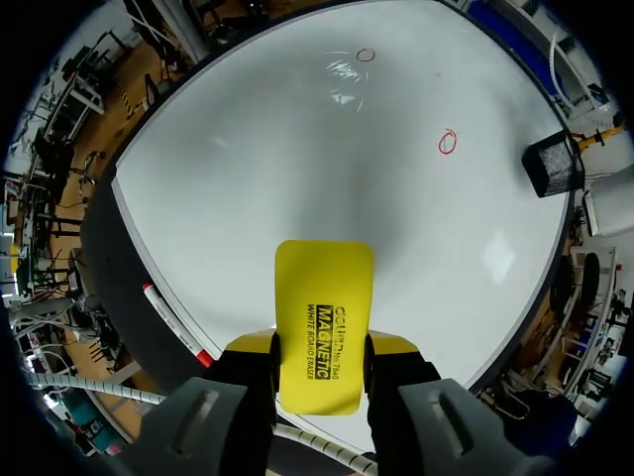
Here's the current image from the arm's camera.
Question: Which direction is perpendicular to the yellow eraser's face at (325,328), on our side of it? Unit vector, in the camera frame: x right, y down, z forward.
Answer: (-0.05, -0.07, -1.00)

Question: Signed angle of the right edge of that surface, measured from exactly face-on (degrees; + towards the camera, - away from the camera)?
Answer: 0

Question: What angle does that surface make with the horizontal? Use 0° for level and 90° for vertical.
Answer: 2°.

